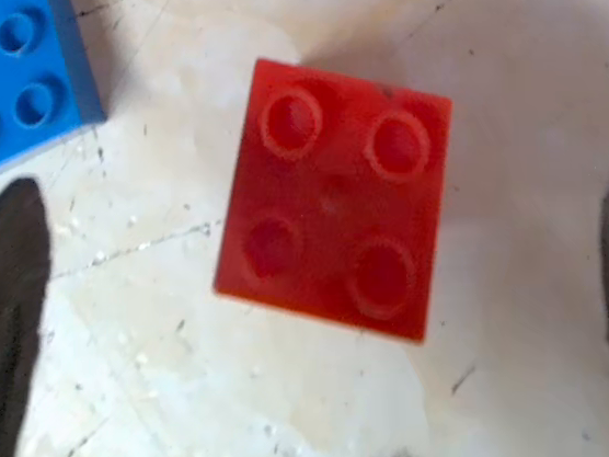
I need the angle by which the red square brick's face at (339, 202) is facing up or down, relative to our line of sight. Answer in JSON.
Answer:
{"direction": "down", "degrees": 7}
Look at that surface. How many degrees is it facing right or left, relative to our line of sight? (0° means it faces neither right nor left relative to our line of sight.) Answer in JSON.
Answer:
{"direction": "left", "degrees": 2}
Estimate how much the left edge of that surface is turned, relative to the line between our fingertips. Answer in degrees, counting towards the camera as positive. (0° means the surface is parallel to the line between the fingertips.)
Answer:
-4
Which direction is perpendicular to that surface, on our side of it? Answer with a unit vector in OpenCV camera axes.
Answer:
x=-0.07, y=0.15, z=-0.99
